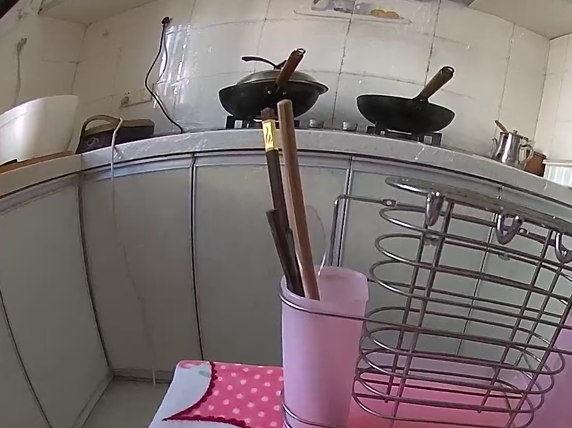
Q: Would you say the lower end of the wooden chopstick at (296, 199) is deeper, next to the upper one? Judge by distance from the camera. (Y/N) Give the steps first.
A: Ends: lower (312, 300); upper (284, 99)
Axis, upper to lower (right, down, forward): [0.17, 0.93, 0.31]
Result: Y
